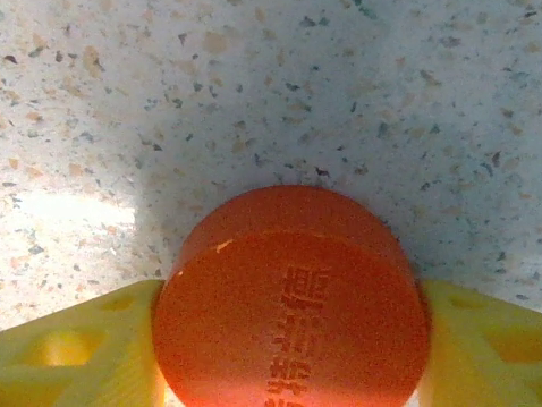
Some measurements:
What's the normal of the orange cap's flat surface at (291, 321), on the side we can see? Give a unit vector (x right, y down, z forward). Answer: x=-0.06, y=0.38, z=-0.92
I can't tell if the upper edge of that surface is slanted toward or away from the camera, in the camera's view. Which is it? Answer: Toward
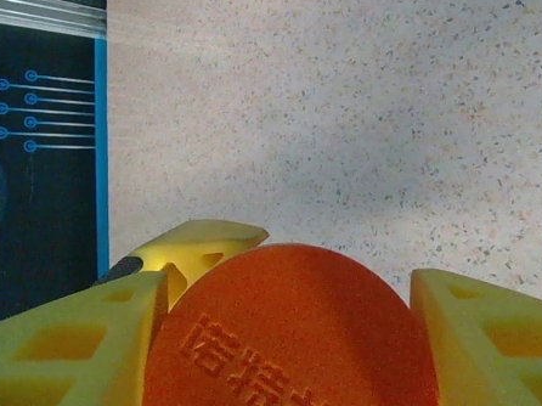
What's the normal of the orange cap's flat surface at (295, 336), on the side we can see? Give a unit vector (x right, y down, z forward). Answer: x=-0.05, y=-0.39, z=-0.92
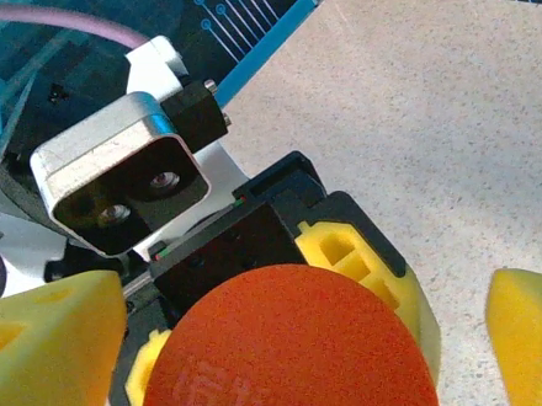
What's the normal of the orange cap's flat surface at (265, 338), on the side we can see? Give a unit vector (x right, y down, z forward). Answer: x=-0.11, y=-0.47, z=-0.87
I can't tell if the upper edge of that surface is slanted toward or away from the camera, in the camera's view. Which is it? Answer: Away
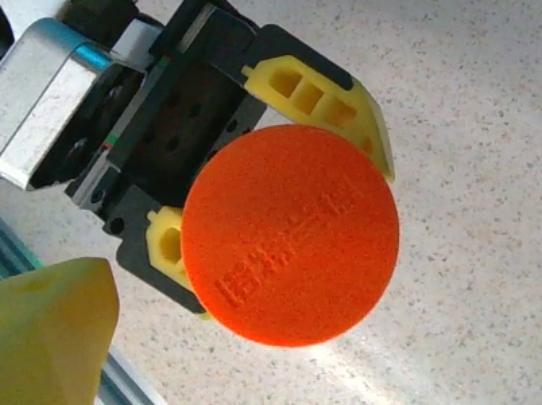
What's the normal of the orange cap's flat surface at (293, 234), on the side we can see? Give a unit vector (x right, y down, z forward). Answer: x=-0.09, y=0.08, z=-0.99
